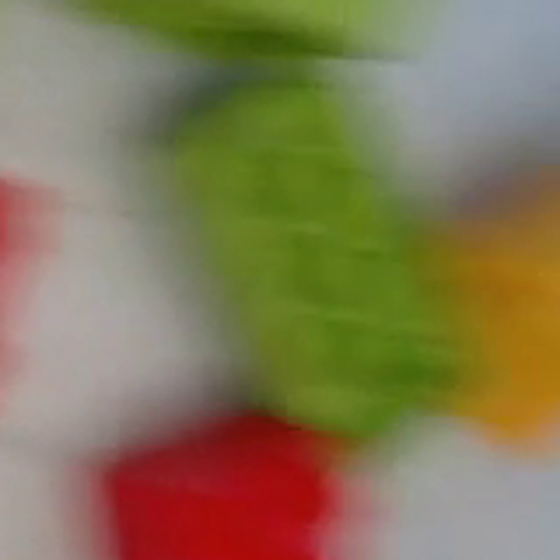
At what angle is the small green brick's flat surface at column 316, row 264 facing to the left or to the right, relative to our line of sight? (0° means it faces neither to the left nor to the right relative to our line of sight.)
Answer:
right by 47 deg
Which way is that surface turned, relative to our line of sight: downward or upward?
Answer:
down
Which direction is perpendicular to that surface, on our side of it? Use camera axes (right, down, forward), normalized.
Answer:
[0.71, 0.18, -0.68]
